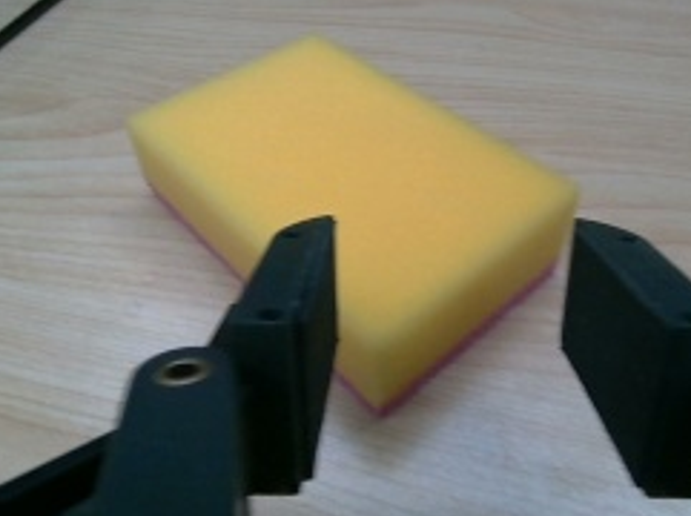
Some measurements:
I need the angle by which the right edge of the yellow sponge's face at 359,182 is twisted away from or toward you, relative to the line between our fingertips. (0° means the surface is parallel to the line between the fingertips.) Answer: 1 degree toward
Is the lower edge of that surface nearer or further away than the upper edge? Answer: nearer
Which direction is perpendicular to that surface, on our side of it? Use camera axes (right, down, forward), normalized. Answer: [-0.07, -0.64, -0.76]
